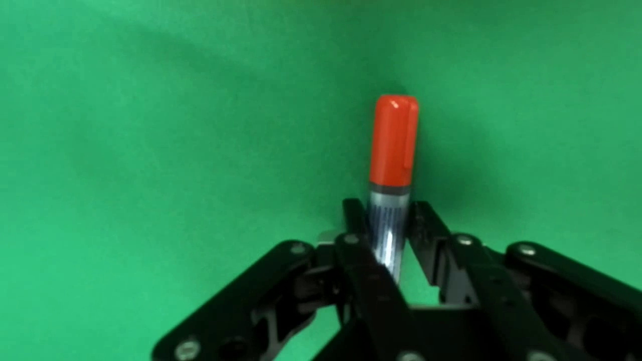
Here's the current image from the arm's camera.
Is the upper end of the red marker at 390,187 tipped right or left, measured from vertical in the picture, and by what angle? 4° right
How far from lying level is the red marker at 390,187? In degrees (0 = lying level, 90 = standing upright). 2°
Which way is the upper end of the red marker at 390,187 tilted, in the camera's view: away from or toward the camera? toward the camera
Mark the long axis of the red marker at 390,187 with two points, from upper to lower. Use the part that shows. 396,95 and 384,280
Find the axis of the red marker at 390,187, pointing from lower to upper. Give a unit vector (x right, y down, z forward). (0.01, -0.96, -0.28)
